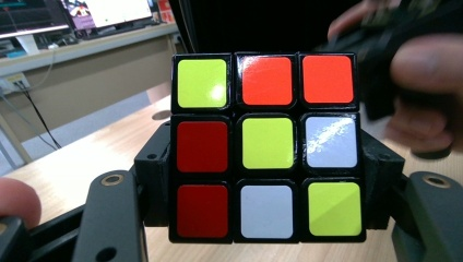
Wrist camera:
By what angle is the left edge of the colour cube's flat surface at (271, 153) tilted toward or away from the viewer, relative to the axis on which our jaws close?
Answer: Away from the viewer by 5 deg
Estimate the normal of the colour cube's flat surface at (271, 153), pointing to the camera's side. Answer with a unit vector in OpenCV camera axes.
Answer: [-0.08, -0.06, -0.99]
